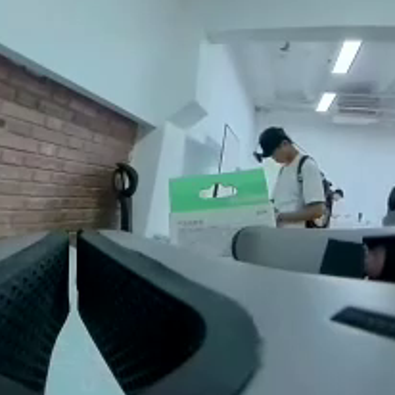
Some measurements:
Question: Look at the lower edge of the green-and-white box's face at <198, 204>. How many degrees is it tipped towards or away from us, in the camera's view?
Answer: towards by 4°

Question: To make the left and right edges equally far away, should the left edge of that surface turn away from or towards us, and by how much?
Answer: turn it away from us by 2°

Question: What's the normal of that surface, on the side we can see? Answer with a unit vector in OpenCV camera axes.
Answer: [0.04, -0.10, -0.99]

